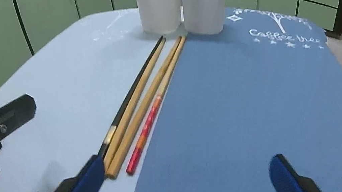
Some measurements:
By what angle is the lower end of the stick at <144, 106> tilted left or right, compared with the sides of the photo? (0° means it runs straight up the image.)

27° left

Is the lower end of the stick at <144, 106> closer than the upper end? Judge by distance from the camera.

yep

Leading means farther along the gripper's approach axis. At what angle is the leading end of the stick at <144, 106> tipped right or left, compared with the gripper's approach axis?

13° right

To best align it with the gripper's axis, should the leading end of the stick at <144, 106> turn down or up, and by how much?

turn it 27° down

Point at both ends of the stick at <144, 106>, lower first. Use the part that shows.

<110, 178> and <181, 35>

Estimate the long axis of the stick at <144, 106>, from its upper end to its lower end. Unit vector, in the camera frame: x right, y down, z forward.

(-0.25, 0.64, -0.73)

